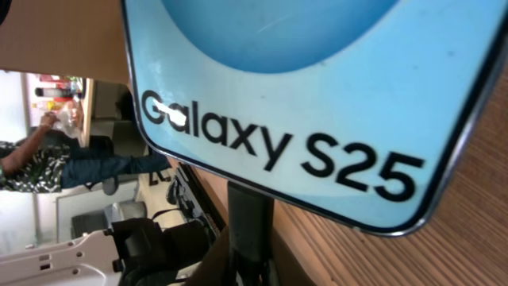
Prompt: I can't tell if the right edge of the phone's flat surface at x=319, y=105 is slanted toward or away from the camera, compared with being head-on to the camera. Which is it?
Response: Toward the camera

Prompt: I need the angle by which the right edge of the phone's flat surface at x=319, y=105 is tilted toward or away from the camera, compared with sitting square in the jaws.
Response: 29 degrees toward the camera

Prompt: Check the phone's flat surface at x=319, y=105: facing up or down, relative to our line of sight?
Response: Down

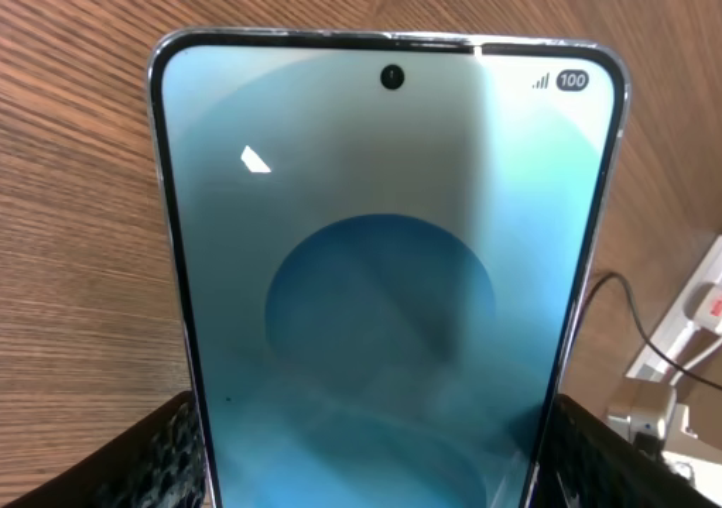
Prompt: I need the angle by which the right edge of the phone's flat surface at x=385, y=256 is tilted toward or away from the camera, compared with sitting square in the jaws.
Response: 1 degree away from the camera

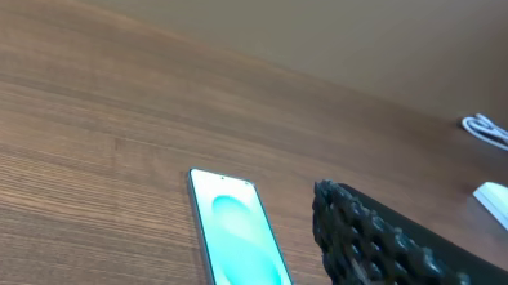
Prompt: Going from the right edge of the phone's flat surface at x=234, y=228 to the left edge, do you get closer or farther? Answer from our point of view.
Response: Closer

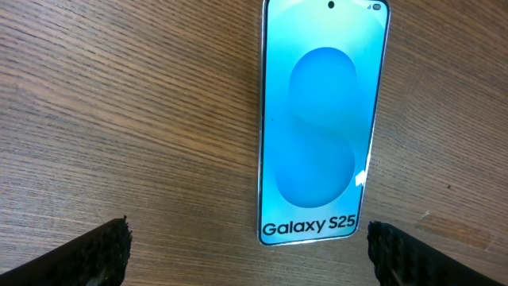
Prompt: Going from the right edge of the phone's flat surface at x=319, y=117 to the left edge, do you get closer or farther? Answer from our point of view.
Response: Closer

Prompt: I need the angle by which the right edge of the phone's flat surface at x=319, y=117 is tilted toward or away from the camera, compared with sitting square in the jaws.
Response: 11 degrees away from the camera

